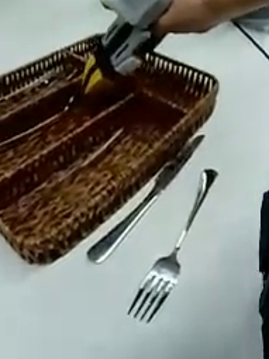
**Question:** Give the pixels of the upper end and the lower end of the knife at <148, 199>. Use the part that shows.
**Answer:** <199, 133> and <92, 261>

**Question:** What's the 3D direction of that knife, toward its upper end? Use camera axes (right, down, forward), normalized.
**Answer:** (0.56, -0.64, 0.53)

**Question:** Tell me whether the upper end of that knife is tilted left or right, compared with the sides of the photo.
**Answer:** right

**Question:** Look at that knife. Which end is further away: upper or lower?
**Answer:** upper

